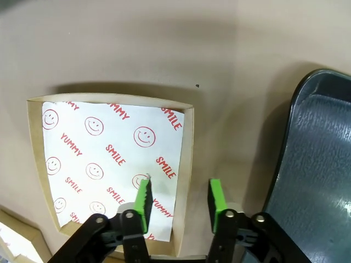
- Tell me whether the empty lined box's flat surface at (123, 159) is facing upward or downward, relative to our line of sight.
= down
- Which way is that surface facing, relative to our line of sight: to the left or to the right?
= left
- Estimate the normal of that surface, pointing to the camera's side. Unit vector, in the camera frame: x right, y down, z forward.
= (-0.09, 0.31, -0.95)
